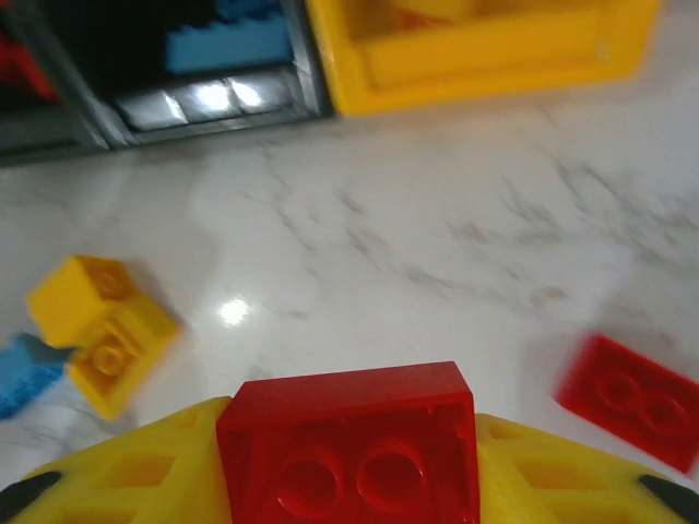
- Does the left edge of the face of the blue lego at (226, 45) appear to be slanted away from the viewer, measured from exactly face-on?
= yes
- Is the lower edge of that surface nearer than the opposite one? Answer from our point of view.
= yes
